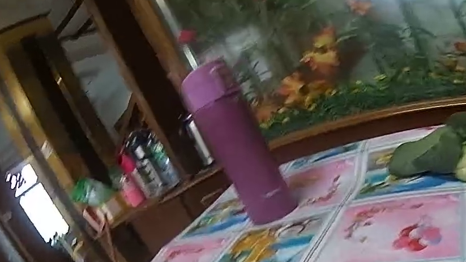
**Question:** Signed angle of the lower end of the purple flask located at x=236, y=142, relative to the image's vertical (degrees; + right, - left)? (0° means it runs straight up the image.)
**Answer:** 29

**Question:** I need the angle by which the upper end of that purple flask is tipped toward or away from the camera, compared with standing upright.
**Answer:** toward the camera by 1°

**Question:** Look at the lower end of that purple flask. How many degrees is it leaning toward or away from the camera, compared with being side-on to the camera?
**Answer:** away from the camera by 5°

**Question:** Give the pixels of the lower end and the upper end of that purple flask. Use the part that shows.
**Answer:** x=277, y=218 and x=194, y=68

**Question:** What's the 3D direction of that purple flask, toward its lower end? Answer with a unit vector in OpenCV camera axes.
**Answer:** [0.47, 0.88, 0.05]

